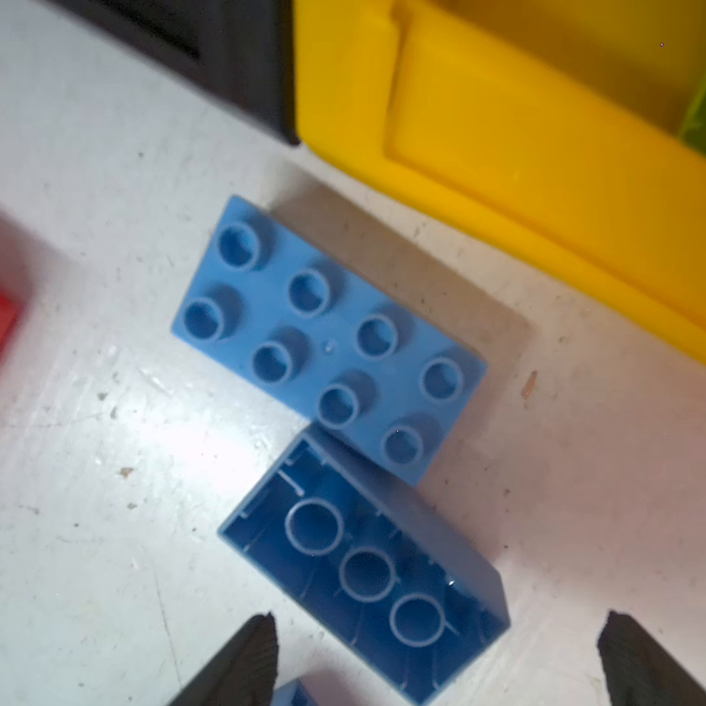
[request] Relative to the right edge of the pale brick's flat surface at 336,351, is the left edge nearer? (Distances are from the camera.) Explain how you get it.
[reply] Normal (right, down, forward): x=-0.21, y=0.13, z=-0.97
Result: no
